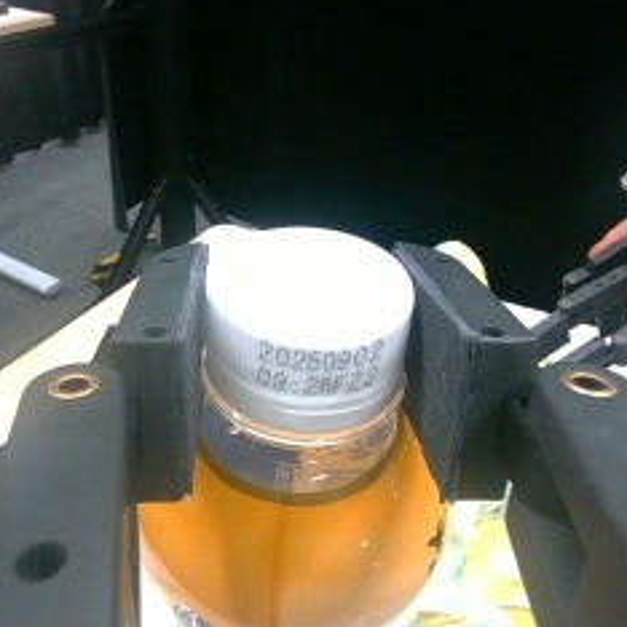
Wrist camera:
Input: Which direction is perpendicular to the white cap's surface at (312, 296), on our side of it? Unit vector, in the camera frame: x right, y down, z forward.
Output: x=0.08, y=-0.78, z=-0.62
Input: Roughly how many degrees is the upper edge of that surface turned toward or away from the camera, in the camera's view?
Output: 53 degrees away
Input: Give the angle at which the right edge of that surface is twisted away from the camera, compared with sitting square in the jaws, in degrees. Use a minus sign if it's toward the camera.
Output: 1
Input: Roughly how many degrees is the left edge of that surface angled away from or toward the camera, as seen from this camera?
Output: 7 degrees toward
